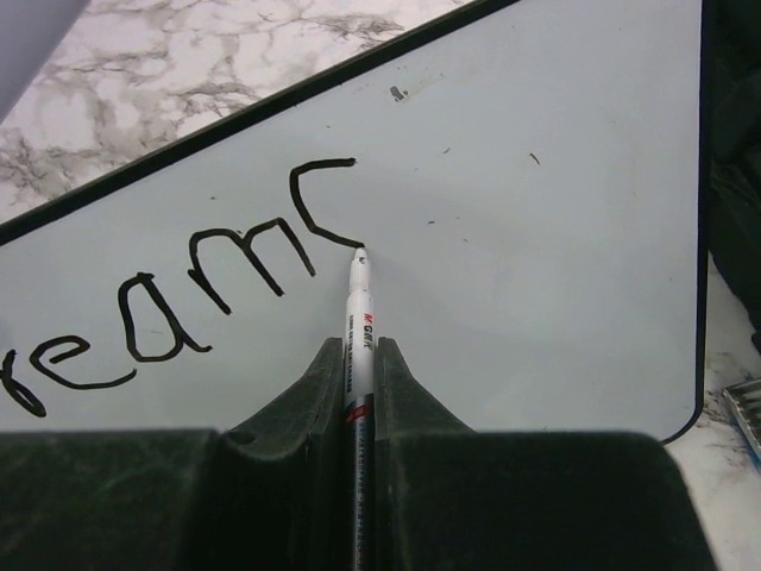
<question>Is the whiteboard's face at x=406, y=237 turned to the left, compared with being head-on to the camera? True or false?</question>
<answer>false</answer>
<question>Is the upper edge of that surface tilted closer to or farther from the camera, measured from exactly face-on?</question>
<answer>closer</answer>
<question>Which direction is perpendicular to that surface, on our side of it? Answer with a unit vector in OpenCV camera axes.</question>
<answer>[0.20, 0.49, -0.85]</answer>
